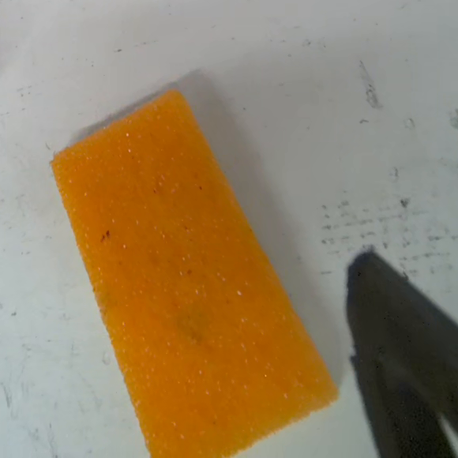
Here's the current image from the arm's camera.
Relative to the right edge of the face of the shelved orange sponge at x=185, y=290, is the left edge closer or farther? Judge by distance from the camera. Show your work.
Normal (right, down, forward): [-0.09, -0.12, -0.99]
Result: Farther.

